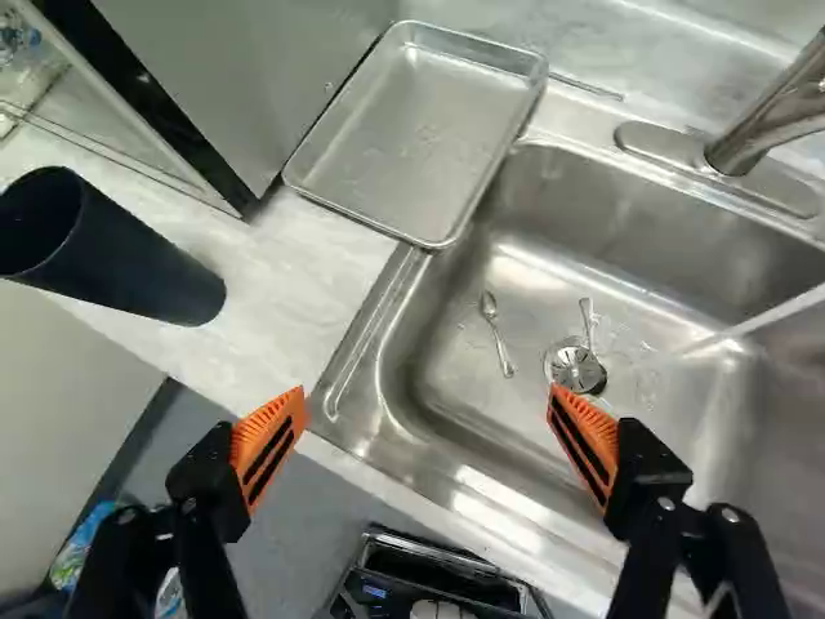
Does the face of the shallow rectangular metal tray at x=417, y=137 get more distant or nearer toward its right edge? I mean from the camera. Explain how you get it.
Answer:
Normal (right, down, forward): (-0.12, -0.32, -0.94)
Result: nearer
